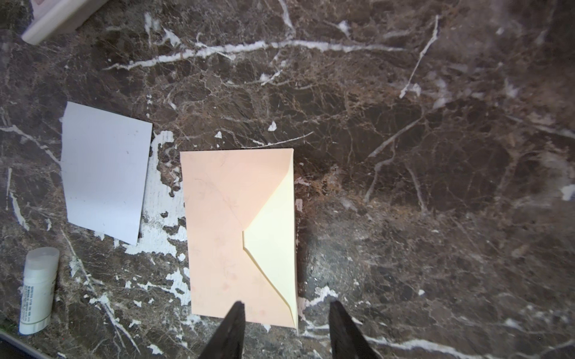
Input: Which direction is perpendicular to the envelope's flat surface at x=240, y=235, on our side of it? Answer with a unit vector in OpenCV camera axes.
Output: [-0.20, 0.12, -0.97]
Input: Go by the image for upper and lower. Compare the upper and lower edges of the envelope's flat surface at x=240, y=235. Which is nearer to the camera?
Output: upper
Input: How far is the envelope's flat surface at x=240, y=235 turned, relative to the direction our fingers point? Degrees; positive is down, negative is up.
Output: -19
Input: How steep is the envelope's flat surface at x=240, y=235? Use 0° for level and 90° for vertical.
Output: 0 deg
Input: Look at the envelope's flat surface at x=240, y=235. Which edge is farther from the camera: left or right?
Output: left
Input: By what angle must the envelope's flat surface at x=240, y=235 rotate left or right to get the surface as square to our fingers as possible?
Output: turn it right by 13 deg
